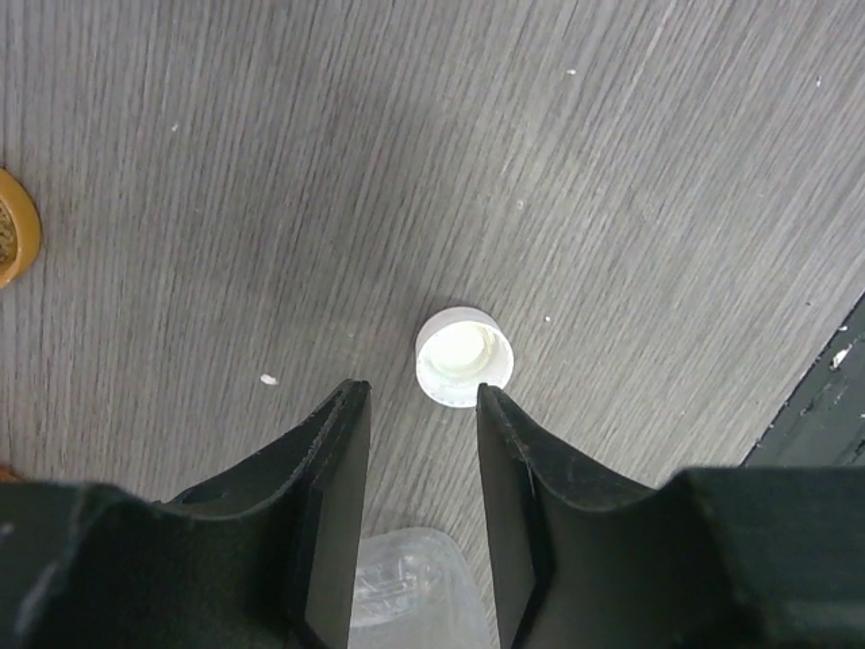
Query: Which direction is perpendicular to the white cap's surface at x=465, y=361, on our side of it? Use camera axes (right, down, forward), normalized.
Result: [0.07, 0.24, -0.97]
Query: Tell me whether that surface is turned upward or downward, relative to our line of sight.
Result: downward
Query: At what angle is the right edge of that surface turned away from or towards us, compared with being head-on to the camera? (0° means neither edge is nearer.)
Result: away from us by 8 degrees
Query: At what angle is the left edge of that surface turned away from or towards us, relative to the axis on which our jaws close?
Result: towards us by 3 degrees
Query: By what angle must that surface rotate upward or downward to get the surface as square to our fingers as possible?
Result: turn it downward by 36 degrees
